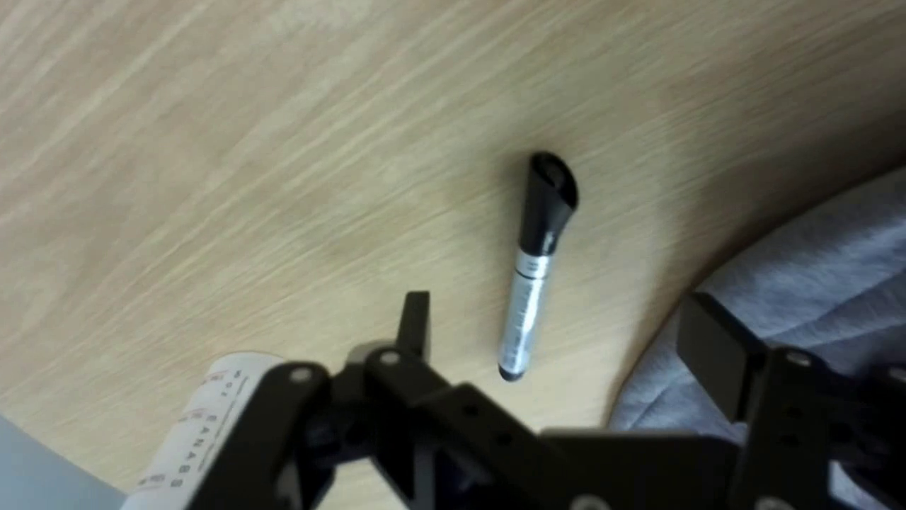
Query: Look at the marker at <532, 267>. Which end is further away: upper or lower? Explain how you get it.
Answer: Ends: upper <557, 154>; lower <507, 381>
Axis, lower to upper (right, down, forward): (0.04, -0.70, -0.71)
Result: Lower.
